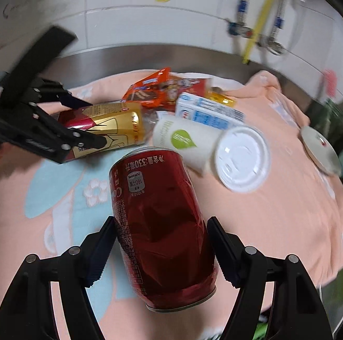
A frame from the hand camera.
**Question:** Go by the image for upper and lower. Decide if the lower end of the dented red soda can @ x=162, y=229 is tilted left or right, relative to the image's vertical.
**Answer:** Right

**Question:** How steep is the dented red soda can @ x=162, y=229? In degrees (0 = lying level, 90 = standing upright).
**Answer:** 8°

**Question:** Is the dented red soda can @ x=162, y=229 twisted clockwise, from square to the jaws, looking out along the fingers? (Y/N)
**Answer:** N

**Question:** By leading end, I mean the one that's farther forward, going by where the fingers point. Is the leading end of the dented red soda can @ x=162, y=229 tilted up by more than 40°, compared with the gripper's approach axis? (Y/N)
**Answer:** Y

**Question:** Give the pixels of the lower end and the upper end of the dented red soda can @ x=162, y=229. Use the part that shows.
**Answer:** x=181, y=309 and x=145, y=147

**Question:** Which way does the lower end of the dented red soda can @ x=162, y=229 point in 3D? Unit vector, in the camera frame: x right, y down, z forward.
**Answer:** x=0.24, y=0.87, z=-0.43

